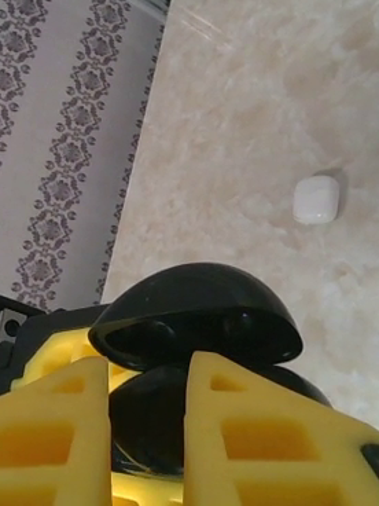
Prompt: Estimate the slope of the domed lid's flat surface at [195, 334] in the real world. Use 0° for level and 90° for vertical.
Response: 66 degrees.

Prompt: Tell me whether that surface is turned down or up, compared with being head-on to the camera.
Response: Down.

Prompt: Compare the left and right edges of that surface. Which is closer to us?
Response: The right edge.

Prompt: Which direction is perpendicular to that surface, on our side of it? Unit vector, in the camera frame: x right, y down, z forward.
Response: (-0.21, 0.73, -0.65)

